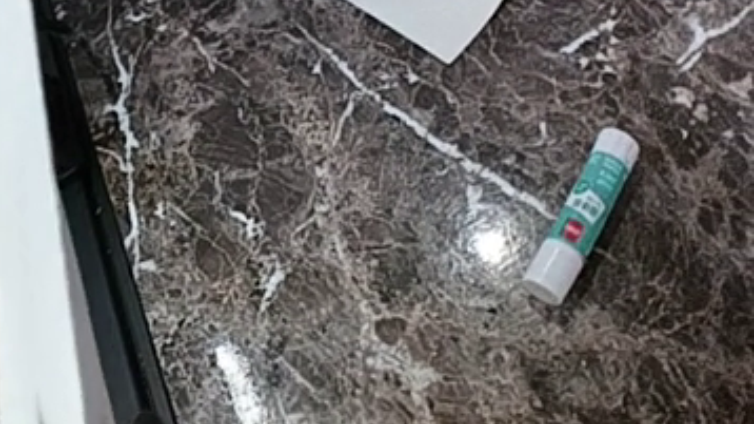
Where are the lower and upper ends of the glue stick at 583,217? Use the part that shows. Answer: 537,297 and 625,134
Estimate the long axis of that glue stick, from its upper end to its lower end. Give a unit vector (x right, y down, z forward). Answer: x=-0.57, y=0.79, z=-0.23
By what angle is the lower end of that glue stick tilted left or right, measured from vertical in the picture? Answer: Left by 28°
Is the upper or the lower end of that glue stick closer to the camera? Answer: Lower
